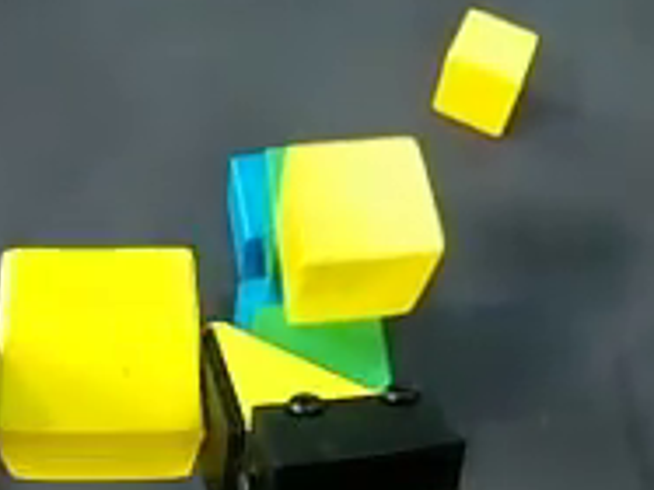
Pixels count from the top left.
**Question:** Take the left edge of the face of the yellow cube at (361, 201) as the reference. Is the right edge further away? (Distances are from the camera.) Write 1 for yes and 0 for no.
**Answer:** 1

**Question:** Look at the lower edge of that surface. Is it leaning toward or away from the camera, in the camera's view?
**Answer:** Toward

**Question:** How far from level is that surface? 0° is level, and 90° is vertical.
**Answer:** 1 deg

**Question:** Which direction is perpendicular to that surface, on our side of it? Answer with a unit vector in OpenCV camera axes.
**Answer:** [0.13, -0.48, -0.86]

